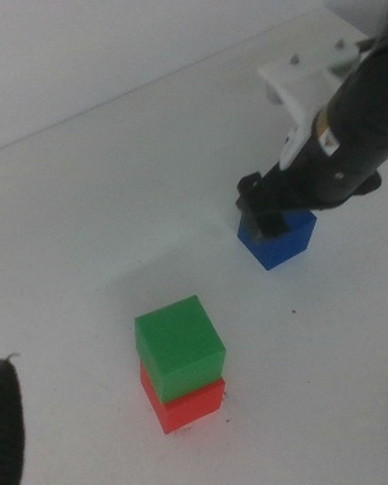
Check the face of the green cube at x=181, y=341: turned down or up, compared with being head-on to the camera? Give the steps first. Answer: Normal (right, down, forward): x=0.04, y=-0.55, z=-0.84
Result: Up
